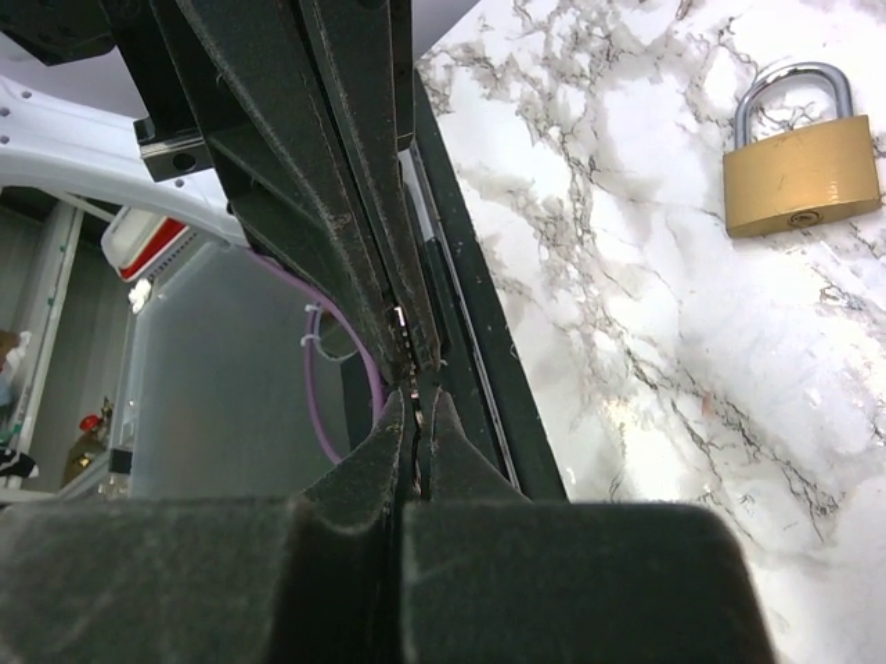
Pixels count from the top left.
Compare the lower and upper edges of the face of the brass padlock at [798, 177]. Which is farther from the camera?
the upper edge
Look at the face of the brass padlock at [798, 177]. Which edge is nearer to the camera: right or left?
the right edge
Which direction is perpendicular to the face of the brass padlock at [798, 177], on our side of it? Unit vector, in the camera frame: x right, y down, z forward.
(-0.64, -0.30, -0.71)
